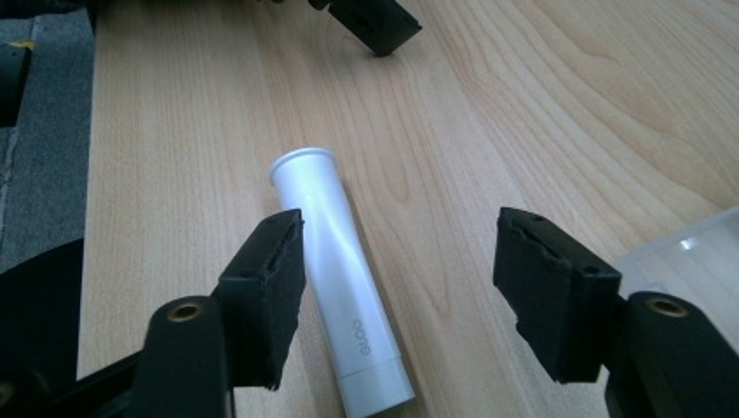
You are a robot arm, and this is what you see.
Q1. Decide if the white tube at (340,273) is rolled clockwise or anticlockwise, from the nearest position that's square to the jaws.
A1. anticlockwise

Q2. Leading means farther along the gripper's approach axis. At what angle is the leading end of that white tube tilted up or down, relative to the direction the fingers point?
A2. 47° up

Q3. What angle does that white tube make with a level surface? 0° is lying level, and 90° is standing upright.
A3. 3°

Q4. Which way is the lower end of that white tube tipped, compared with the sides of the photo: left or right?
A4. right

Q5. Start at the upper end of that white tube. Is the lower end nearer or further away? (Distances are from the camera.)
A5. nearer

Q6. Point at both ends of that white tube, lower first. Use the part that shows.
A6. (381,409) and (303,148)

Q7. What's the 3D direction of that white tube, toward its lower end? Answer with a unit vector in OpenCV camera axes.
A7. (0.31, 0.87, -0.40)

